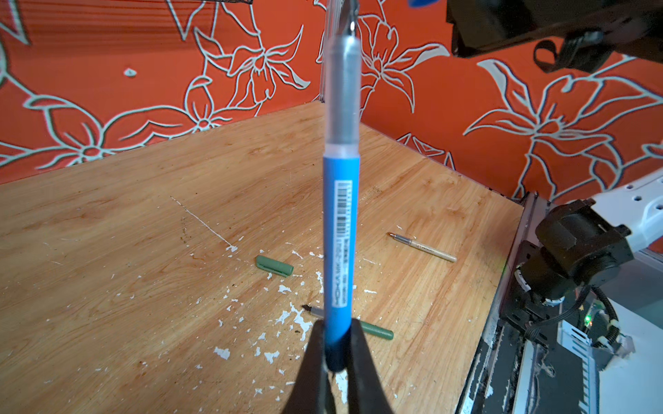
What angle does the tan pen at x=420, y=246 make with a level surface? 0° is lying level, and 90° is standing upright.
1 degree
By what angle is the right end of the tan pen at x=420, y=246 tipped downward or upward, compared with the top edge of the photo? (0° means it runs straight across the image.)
downward by 21 degrees
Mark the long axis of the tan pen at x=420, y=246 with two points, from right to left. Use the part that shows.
x=456, y=260 and x=387, y=233
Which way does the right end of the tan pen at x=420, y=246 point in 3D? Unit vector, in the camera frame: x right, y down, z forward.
(0.92, 0.33, -0.22)
